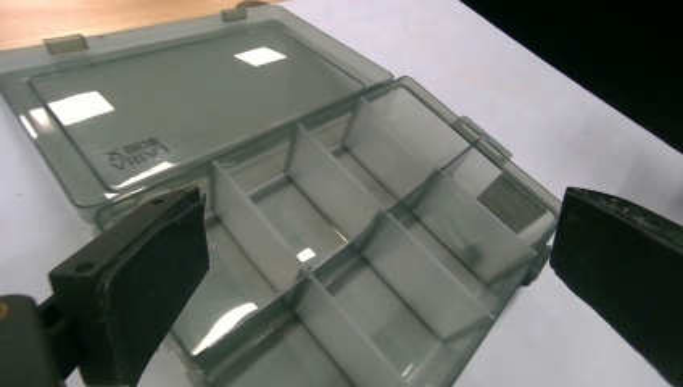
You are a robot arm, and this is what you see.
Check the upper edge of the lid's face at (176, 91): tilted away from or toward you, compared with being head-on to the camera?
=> away from me
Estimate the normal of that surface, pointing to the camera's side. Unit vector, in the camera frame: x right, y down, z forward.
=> x=0.27, y=-0.57, z=-0.78
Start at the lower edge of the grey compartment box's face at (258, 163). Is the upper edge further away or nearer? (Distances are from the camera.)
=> further away
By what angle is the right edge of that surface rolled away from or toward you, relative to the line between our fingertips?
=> away from me by 16 deg
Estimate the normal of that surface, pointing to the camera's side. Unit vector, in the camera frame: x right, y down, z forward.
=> x=0.27, y=-0.57, z=-0.78
